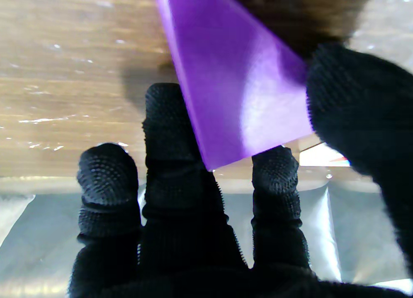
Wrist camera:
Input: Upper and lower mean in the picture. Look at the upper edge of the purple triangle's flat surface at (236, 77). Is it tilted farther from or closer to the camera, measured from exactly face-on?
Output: closer
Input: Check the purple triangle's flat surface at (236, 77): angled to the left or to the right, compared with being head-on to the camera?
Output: right
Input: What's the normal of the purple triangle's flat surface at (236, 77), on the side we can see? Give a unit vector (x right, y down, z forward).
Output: [0.26, 0.76, -0.60]
